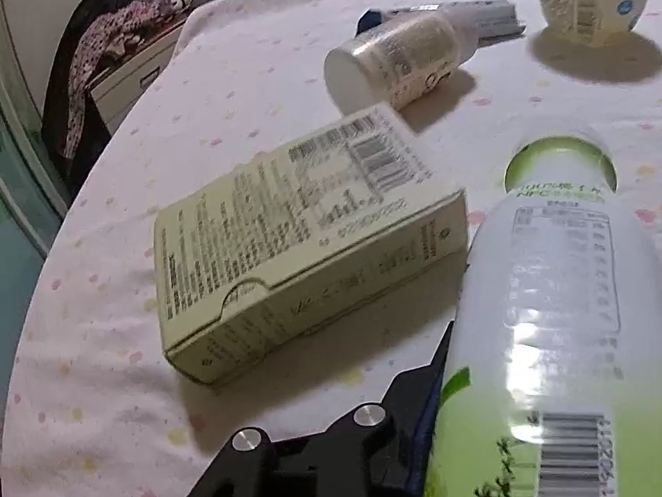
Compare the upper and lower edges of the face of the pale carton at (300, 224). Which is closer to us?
the lower edge

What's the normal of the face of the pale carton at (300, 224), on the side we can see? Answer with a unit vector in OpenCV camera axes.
[-0.29, -0.62, -0.73]

